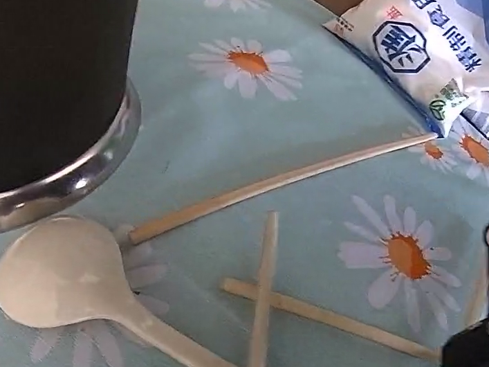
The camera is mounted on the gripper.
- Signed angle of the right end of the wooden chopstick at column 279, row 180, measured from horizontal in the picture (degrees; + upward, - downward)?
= 19
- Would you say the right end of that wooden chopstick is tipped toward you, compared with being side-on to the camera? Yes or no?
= No.
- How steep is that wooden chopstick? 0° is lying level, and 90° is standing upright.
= 0 degrees.
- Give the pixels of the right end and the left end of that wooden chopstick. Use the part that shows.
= column 434, row 136 and column 129, row 240
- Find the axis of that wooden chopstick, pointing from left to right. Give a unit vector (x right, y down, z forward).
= [0.78, -0.28, 0.55]
